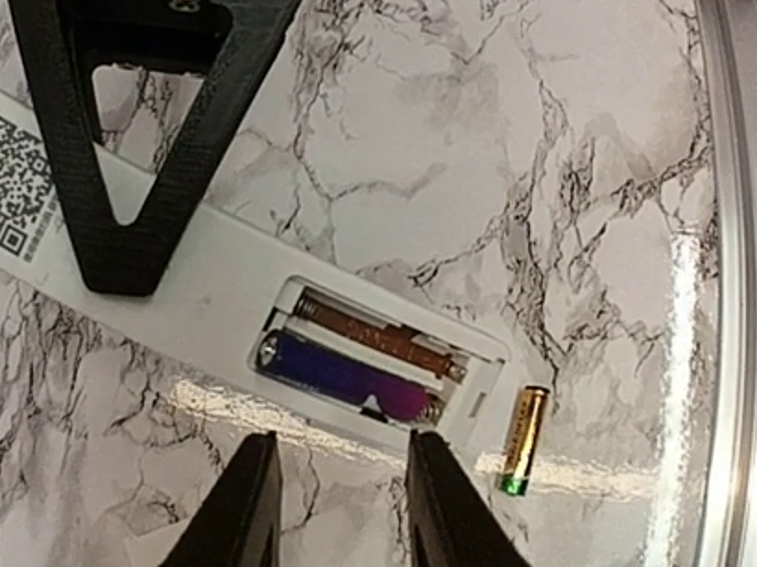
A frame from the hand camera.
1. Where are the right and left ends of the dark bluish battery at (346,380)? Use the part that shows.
(432,410) and (262,347)
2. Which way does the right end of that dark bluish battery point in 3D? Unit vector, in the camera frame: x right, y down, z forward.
x=0.86, y=0.38, z=0.34
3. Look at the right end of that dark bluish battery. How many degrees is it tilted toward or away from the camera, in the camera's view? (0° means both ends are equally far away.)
Away from the camera by 21 degrees.
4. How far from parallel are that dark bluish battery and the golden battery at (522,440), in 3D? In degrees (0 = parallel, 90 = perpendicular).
89 degrees.
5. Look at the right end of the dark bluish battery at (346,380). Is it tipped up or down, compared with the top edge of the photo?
Down.
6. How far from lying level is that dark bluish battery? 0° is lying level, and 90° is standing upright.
35 degrees.
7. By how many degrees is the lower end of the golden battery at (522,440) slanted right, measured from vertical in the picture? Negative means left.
-12
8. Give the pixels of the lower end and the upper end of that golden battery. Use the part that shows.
(509,495) and (533,385)
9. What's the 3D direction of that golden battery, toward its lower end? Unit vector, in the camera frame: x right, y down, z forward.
x=-0.25, y=0.92, z=-0.30
